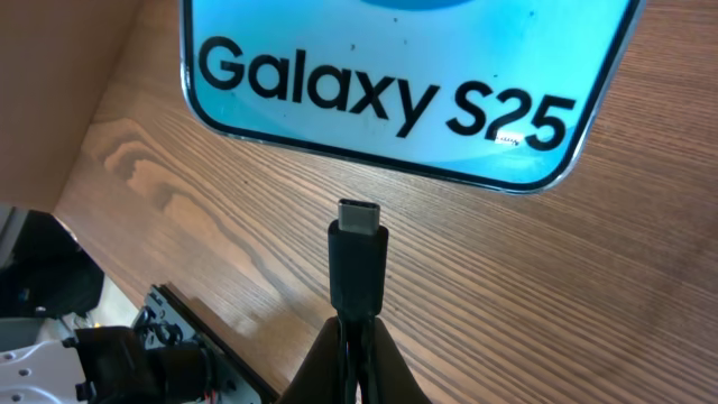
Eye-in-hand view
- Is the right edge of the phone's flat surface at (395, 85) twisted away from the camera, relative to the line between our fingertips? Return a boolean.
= false
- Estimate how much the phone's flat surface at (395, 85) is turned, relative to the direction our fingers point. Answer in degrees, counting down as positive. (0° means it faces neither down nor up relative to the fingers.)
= -4
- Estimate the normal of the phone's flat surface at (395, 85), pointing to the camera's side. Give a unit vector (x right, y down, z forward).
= (-0.17, 0.35, -0.92)
